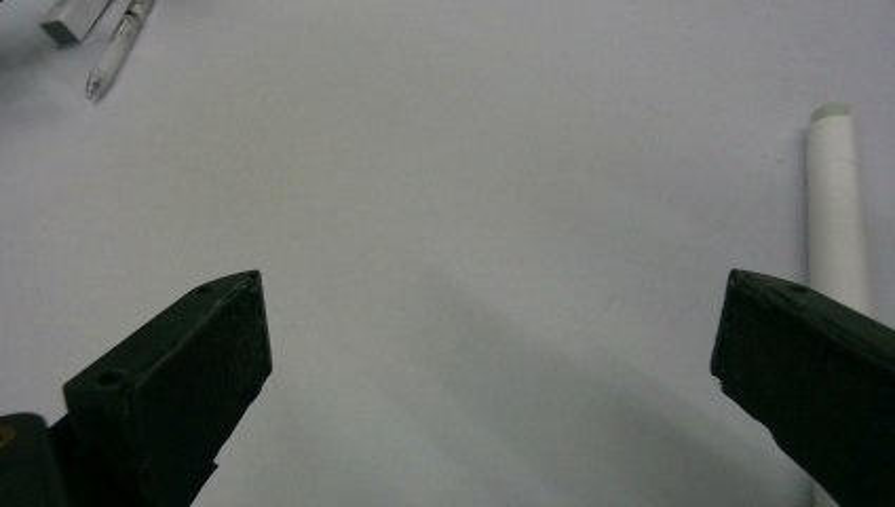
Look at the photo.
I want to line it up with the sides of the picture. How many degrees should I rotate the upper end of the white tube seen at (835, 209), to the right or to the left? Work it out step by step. Ends: upper (829, 104); lower (840, 313)
Result: Turn it right by 3°
